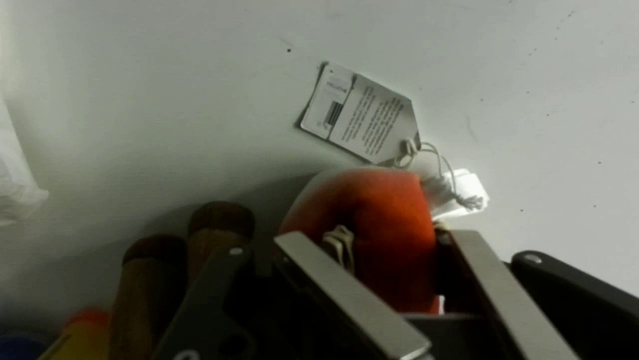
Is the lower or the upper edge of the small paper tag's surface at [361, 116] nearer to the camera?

Upper

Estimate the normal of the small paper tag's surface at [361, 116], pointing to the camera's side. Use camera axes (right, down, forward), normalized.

x=-0.21, y=0.32, z=-0.92

